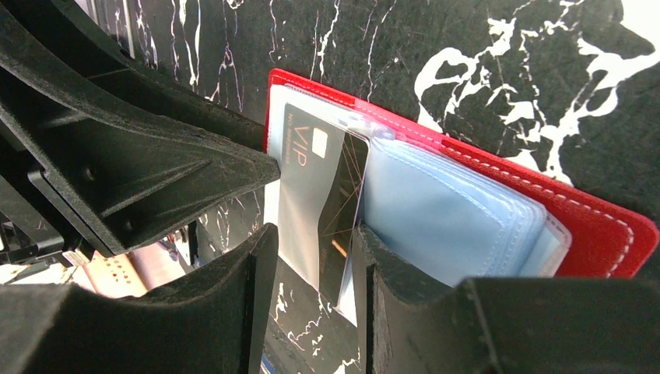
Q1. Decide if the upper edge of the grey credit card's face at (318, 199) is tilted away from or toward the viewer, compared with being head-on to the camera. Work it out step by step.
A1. Normal (right, down, forward): (-0.74, 0.25, -0.63)
Result: toward the viewer

